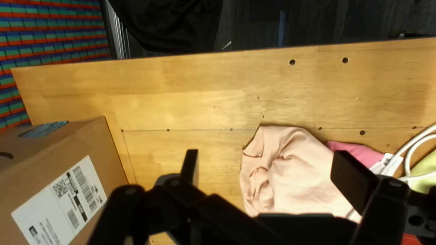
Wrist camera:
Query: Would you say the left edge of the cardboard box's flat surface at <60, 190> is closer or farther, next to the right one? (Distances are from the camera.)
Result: Closer.
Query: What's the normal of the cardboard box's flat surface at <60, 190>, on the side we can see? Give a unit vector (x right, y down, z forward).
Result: x=0.96, y=-0.14, z=-0.23
